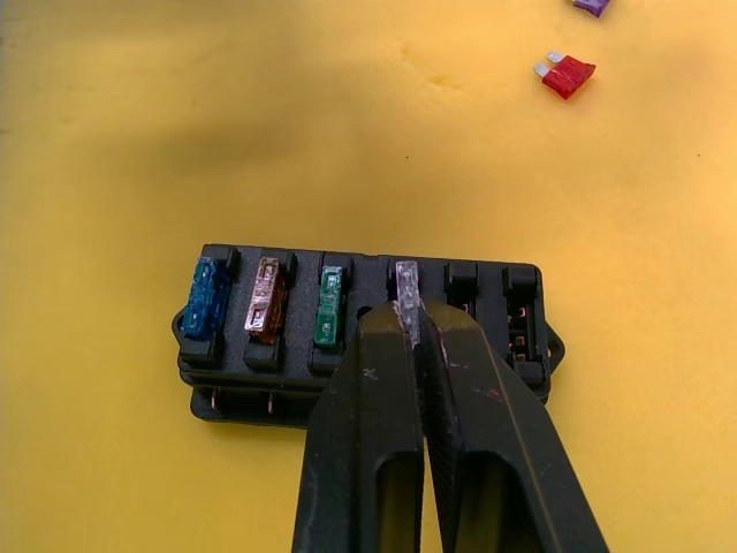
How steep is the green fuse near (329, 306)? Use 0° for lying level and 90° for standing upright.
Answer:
2 degrees
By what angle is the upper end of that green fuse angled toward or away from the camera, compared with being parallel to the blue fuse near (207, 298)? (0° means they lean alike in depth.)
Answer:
toward by 4 degrees
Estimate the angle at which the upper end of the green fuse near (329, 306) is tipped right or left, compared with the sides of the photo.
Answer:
right by 6 degrees
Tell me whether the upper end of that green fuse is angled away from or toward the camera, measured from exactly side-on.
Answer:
away
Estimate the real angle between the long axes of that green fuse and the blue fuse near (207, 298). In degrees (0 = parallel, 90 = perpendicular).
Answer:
5 degrees
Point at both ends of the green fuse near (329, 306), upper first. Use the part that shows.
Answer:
(333, 266) and (325, 347)
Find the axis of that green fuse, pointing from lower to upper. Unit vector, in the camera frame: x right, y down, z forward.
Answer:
[0.06, -0.91, 0.40]
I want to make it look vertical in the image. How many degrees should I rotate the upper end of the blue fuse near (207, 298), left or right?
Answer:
turn it left by 10 degrees
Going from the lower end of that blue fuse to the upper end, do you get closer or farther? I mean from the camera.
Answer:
farther
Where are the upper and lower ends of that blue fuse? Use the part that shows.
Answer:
(214, 258) and (200, 339)
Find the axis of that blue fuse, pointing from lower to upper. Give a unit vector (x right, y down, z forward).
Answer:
[0.00, -0.89, 0.46]
